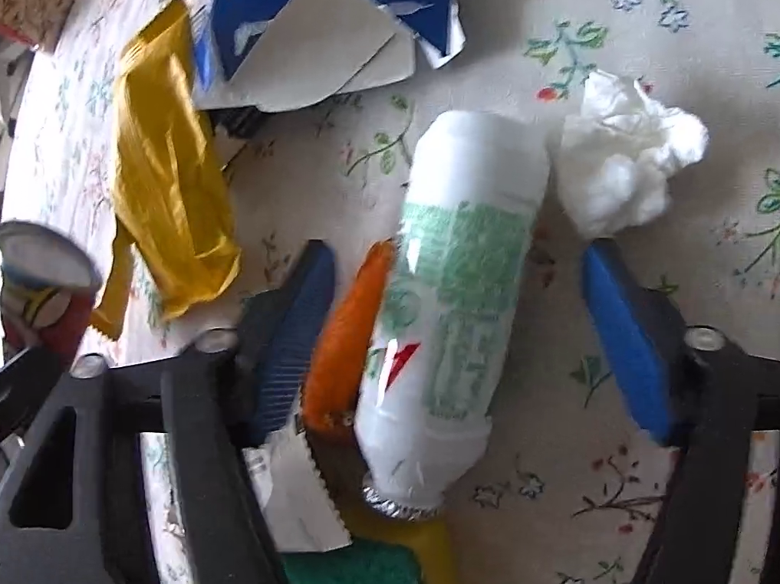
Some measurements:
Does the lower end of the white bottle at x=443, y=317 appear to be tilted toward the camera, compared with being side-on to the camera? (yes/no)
No.
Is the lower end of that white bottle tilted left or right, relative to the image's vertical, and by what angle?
11° left.
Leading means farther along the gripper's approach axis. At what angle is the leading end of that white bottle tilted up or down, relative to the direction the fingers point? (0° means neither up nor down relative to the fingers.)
62° up.
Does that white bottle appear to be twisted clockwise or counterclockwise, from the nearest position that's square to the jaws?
Clockwise.
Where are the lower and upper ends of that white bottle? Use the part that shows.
x=404, y=519 and x=480, y=111
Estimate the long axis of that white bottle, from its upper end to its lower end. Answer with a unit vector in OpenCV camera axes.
[-0.18, 0.97, 0.14]
